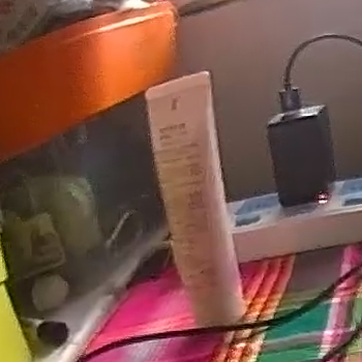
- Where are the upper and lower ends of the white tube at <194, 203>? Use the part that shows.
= <178, 78> and <221, 327>
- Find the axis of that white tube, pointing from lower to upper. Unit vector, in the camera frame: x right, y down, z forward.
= x=-0.24, y=-0.96, z=-0.12
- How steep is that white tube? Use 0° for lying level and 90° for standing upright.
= 84 deg
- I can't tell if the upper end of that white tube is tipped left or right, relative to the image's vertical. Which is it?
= left
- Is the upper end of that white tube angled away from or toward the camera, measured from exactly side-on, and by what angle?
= toward the camera by 9 deg
